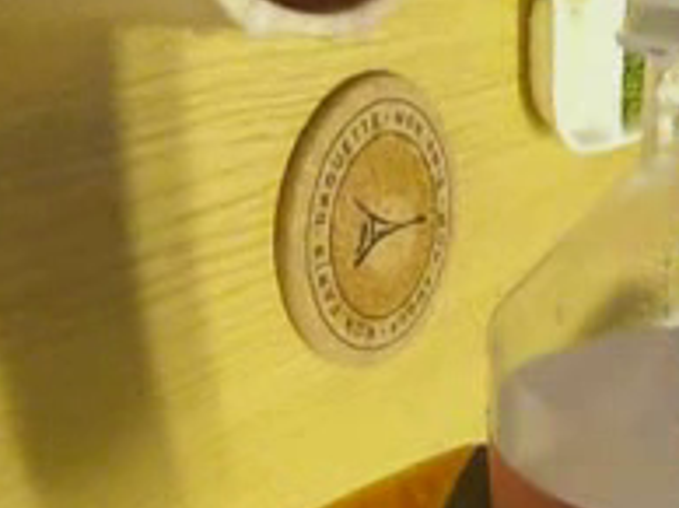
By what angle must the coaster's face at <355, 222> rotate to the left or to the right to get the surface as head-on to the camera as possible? turn it 52° to the left
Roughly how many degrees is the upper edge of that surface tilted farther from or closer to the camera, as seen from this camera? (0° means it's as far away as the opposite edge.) 5° closer to the camera
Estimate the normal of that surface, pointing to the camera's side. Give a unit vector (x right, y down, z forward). (0.78, 0.07, -0.62)
